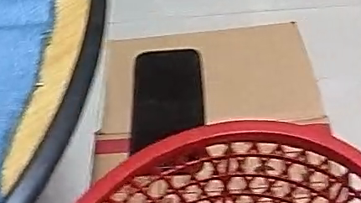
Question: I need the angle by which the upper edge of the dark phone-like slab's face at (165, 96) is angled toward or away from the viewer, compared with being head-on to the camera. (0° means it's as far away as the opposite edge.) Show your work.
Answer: Normal (right, down, forward): x=-0.02, y=-0.68, z=-0.73
Result: 44 deg away.

